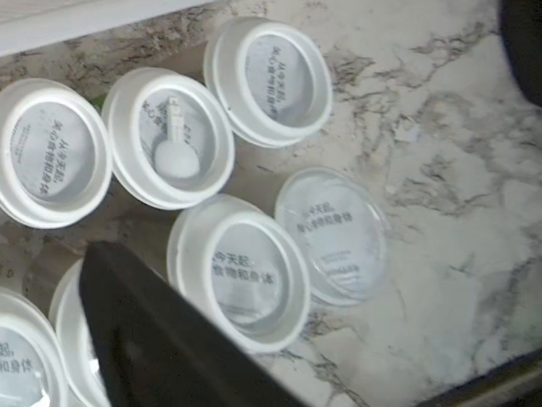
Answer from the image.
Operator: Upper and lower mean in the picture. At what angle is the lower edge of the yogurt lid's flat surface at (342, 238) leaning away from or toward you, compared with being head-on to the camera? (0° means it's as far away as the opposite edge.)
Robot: away by 7 deg
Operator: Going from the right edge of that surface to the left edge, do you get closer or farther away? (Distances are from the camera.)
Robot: closer
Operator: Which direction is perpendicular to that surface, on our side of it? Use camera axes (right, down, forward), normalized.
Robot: [0.65, 0.06, -0.76]
